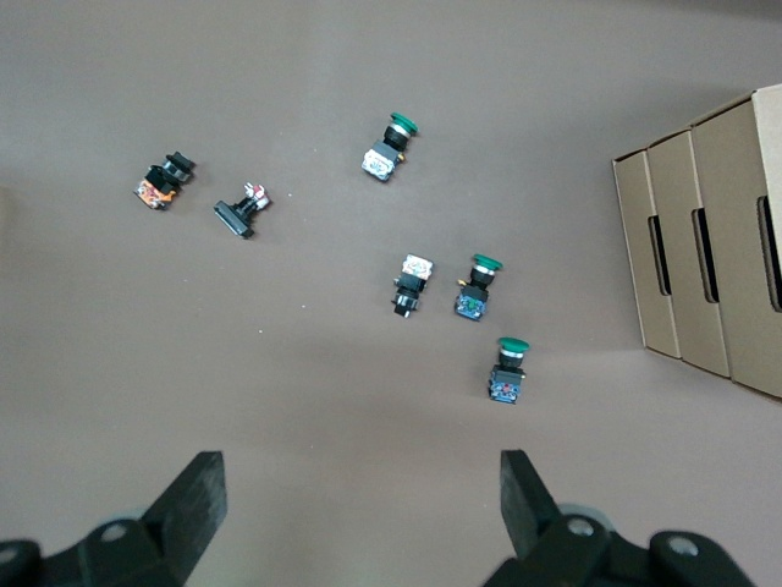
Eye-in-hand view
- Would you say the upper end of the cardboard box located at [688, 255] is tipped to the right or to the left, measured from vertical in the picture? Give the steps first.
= Ends: upper [669, 134]; lower [707, 376]
Result: left
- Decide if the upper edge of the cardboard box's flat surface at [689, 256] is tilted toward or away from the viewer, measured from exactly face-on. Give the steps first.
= Normal (right, down, forward): x=-0.98, y=0.19, z=0.07
Result: toward
